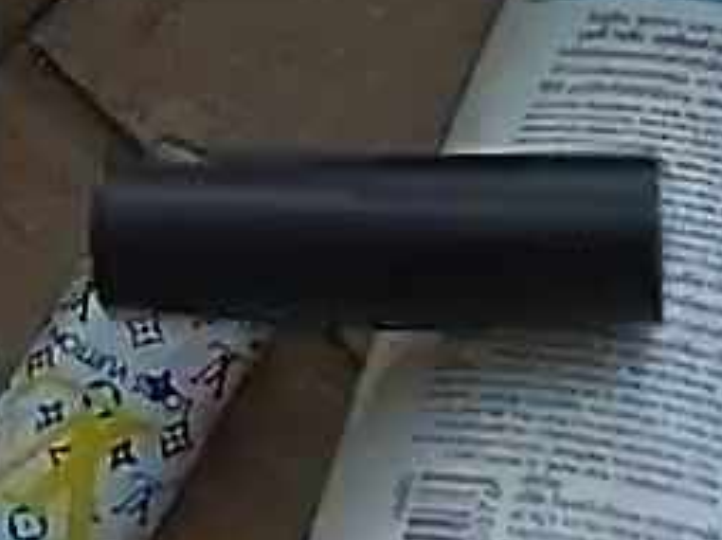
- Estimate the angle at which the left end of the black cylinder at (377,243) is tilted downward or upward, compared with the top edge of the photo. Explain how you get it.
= Ends: left (88,235); right (666,238)
Result: 0°
